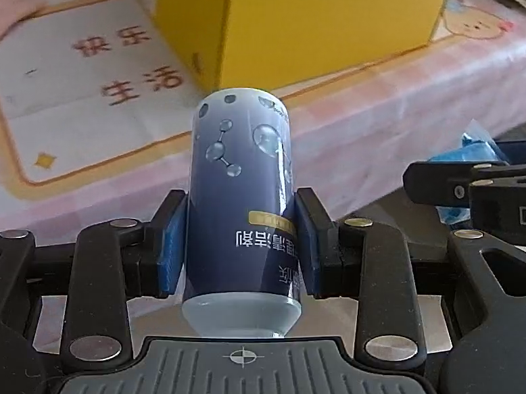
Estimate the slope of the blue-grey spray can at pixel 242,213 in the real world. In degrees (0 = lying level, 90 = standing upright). 14 degrees
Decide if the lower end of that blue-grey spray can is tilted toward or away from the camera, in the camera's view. toward the camera
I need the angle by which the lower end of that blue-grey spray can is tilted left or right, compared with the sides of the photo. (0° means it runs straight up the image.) left by 1 degree
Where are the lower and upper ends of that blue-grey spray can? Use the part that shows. 240,338 and 243,87
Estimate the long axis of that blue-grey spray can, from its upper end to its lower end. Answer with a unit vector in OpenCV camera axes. [0.01, 0.91, -0.40]
